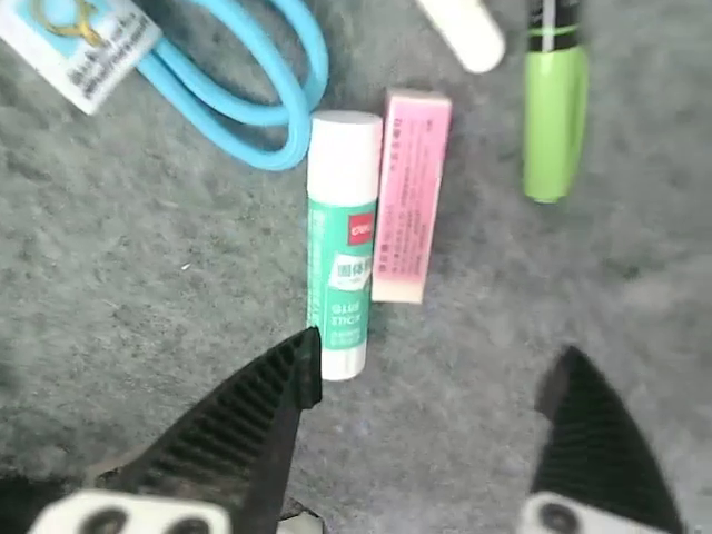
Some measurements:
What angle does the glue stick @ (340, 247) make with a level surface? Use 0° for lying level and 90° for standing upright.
4 degrees

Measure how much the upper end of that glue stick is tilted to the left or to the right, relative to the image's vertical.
2 degrees right

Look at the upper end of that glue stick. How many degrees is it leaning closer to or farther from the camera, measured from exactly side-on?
21 degrees closer

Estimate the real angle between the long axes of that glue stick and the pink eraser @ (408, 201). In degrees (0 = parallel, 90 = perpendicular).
3 degrees

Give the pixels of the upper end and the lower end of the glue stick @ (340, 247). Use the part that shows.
(345, 111) and (335, 381)

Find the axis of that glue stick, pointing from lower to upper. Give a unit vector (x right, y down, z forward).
[0.04, -0.93, -0.38]

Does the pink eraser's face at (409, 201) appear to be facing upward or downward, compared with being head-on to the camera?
Down

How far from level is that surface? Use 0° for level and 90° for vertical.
4 degrees

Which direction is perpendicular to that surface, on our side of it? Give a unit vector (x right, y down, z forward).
[-0.01, 0.41, -0.91]

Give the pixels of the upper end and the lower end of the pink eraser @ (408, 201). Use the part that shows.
(422, 91) and (395, 304)

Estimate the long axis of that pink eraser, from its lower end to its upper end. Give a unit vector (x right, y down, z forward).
[0.08, -0.91, -0.40]

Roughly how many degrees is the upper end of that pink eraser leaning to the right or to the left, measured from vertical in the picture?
7 degrees right

